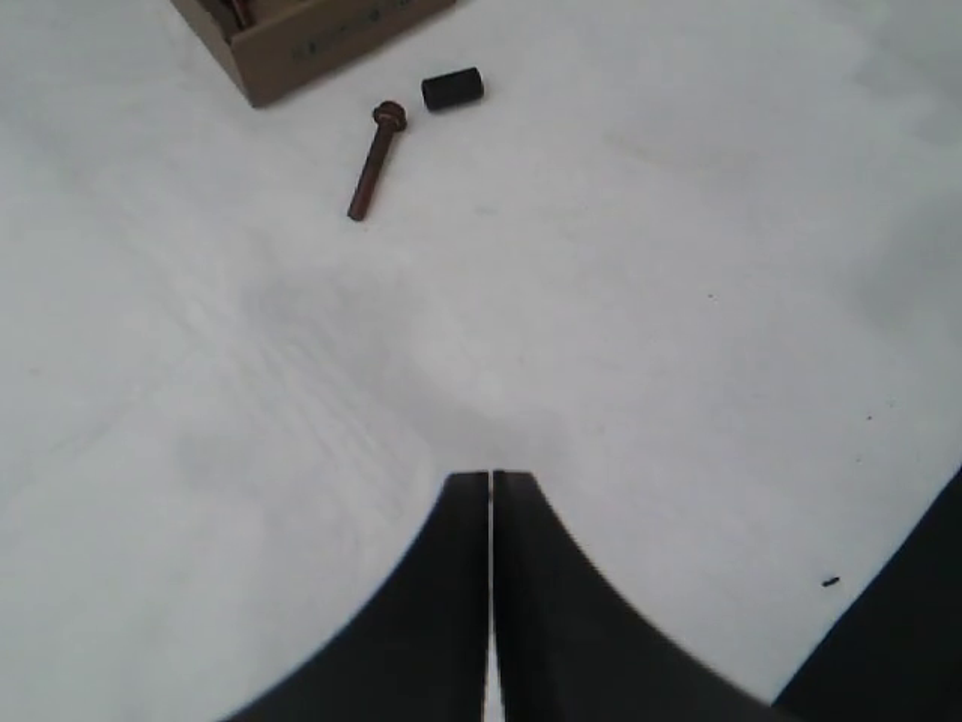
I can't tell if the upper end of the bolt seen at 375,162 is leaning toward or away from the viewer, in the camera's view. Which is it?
away
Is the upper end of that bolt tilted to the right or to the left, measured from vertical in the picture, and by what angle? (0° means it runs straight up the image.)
right by 19°
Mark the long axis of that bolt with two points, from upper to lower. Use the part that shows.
396,102 and 354,220
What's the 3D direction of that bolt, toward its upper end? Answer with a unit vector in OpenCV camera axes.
(0.24, -0.91, 0.33)
